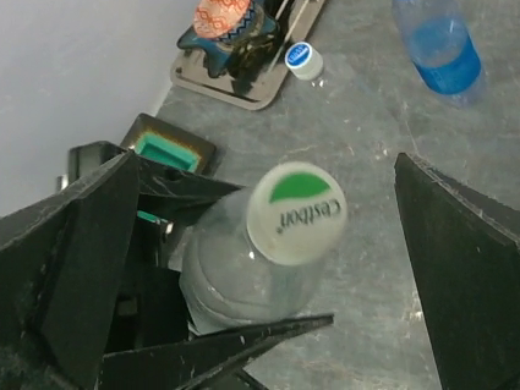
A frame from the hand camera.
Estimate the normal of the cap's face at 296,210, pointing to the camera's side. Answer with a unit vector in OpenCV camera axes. x=0.13, y=-0.23, z=-0.97
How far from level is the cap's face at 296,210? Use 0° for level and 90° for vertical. 40°
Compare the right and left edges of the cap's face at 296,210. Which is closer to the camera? left
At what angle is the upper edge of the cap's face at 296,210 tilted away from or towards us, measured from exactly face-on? away by 12°
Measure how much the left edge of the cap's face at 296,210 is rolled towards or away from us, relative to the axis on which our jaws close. towards by 9°
